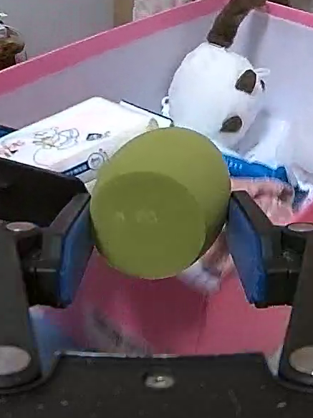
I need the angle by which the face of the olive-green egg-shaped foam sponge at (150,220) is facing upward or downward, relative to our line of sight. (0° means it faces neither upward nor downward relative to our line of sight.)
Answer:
20 degrees downward.
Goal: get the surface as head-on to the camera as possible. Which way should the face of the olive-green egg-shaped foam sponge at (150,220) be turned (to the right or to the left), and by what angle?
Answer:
Turn it 10 degrees to the right.
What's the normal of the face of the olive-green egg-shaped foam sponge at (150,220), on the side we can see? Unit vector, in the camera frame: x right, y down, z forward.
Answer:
(-0.15, 0.32, -0.94)
